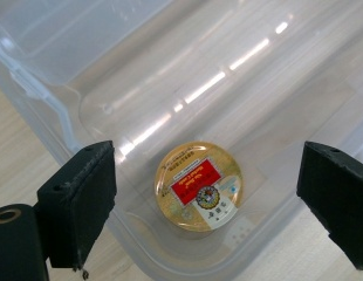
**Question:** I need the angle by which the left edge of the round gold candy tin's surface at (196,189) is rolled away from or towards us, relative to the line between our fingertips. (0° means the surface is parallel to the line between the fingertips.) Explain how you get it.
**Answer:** Normal (right, down, forward): [-0.03, -0.23, -0.97]
Line between the fingertips: [1.00, 0.00, -0.01]
Result: 1 degree away.

